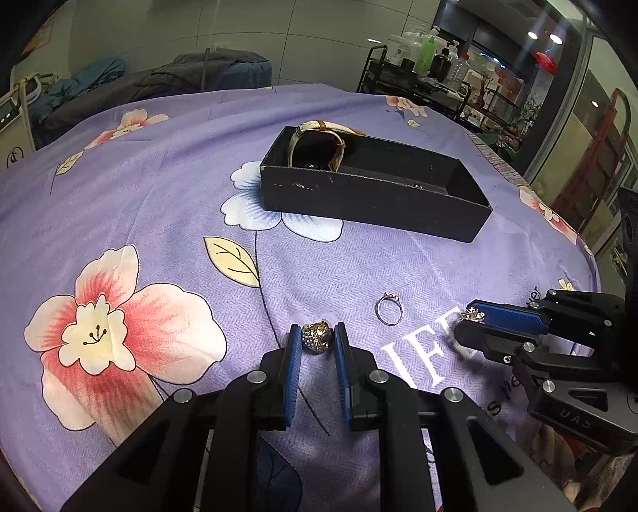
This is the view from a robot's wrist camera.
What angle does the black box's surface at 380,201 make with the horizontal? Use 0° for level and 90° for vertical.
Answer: 89 deg.
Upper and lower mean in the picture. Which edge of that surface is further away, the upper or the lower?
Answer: The lower edge.
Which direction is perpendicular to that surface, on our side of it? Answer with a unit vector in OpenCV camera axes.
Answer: (-0.10, 0.74, -0.66)
